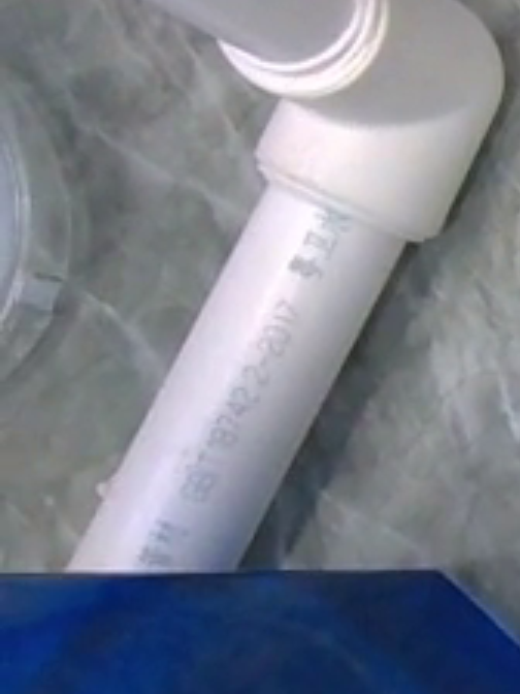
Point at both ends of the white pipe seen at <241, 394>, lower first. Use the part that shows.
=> <140, 589> and <337, 208>
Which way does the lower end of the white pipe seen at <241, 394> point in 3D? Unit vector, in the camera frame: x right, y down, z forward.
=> (-0.40, 0.89, 0.21)
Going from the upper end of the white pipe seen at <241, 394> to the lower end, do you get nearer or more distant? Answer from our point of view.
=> More distant.
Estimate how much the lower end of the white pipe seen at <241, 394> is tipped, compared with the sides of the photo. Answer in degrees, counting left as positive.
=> 27
